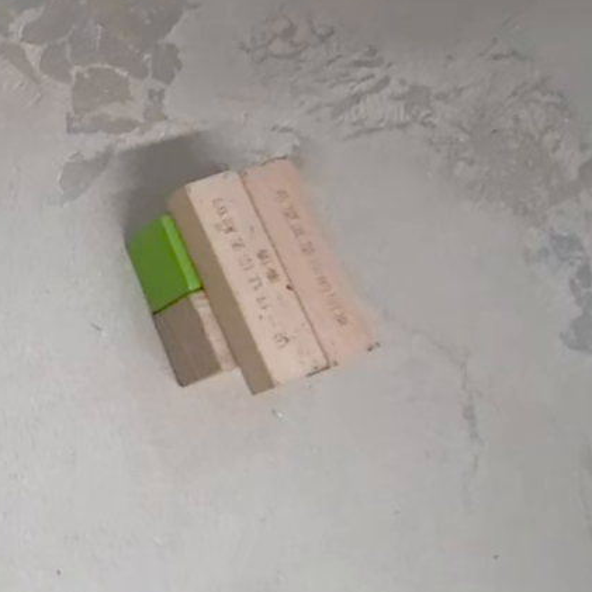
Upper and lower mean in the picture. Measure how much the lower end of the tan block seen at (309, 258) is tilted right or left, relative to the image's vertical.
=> 25° right
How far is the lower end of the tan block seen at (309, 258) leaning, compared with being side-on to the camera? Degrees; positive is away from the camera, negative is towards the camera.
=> -5
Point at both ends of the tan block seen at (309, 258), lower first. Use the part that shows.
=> (355, 358) and (264, 162)
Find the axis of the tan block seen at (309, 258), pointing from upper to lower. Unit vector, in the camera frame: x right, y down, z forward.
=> x=0.40, y=0.91, z=-0.07
